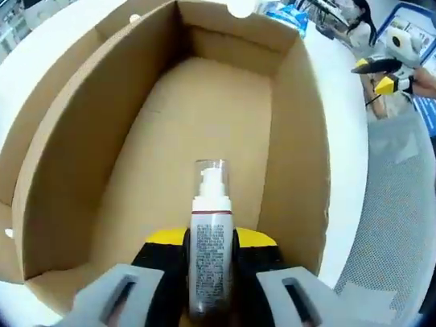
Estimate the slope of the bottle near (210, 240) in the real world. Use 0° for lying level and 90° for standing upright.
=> 10°
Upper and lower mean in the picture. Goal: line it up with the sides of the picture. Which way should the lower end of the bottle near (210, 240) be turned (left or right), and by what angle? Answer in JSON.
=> {"turn": "right", "degrees": 1}
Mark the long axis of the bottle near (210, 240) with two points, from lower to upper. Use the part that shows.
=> (208, 319) and (212, 159)
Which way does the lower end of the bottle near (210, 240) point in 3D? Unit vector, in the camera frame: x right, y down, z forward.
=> x=0.00, y=0.88, z=-0.47
